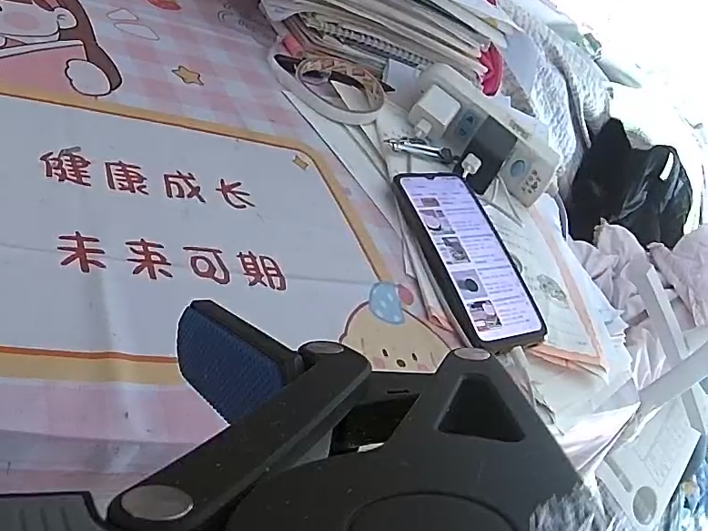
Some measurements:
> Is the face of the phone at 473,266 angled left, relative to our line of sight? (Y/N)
N
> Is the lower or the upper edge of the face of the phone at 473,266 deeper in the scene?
upper
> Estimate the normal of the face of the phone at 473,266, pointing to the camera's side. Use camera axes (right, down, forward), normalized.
[0.41, -0.65, -0.64]
